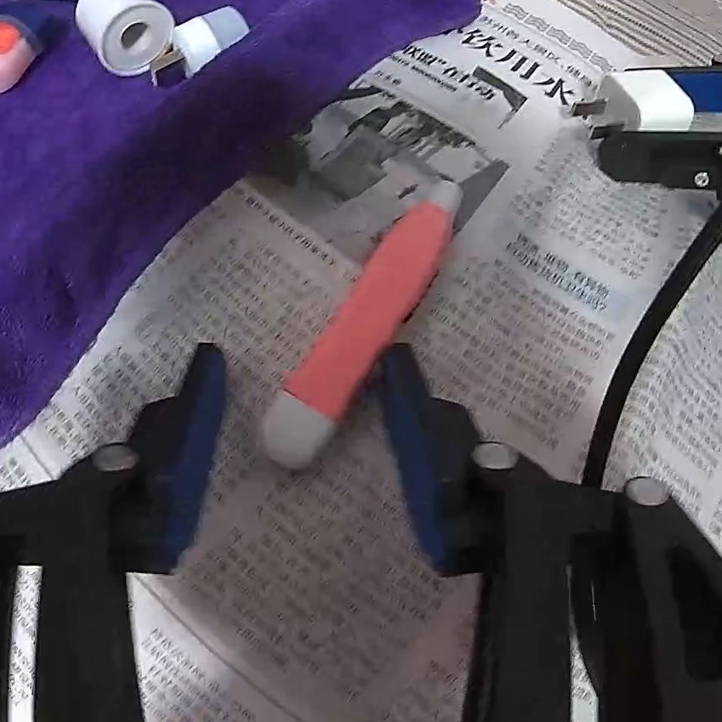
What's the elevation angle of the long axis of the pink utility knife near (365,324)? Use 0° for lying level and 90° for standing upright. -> 0°
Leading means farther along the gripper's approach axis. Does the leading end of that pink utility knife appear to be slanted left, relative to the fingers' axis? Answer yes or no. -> No
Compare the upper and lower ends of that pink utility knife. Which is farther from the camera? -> Upper
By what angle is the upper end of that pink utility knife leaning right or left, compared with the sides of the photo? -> Right by 33°
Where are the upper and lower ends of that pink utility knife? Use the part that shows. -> (453,184) and (271,460)
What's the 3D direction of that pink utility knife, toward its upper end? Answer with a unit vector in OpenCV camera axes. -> x=0.51, y=-0.80, z=0.31
